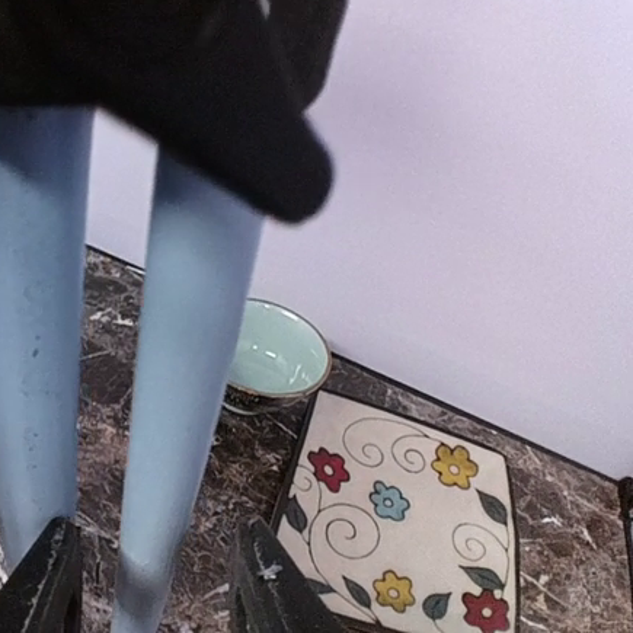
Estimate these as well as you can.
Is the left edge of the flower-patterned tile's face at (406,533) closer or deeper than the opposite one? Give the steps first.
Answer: Normal (right, down, forward): (0.31, -0.78, -0.54)
Result: closer
